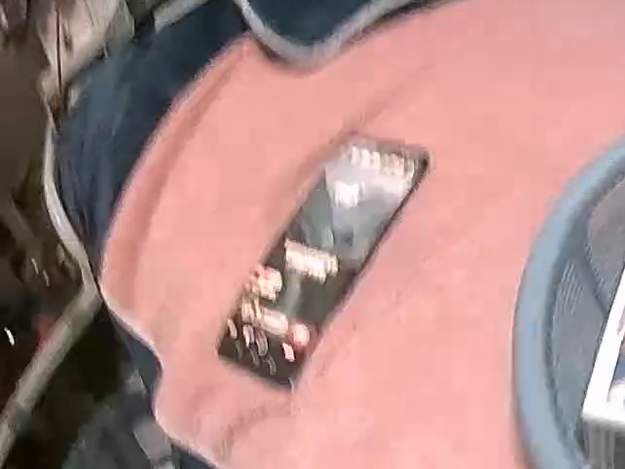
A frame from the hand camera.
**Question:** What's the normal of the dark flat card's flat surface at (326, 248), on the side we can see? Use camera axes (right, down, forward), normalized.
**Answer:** x=-0.40, y=-0.59, z=-0.70

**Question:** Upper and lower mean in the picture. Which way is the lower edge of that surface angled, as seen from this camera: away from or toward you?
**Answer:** toward

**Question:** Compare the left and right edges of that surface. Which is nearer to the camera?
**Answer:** right

